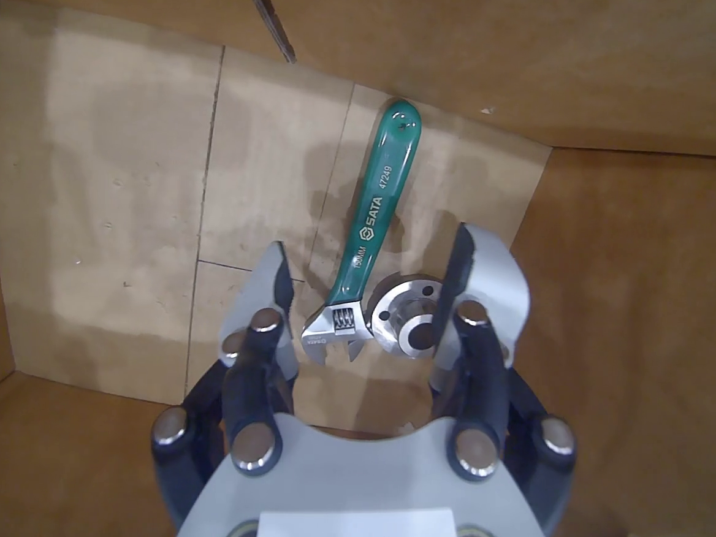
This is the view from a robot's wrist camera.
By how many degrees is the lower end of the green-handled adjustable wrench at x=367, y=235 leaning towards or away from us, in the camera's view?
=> 21 degrees away from us
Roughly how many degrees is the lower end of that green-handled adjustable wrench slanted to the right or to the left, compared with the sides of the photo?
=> 17 degrees to the left
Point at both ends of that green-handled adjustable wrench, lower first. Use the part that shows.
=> x=326, y=365 and x=407, y=102
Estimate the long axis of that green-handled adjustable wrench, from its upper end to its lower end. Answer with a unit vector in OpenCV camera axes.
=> (-0.27, 0.87, 0.40)
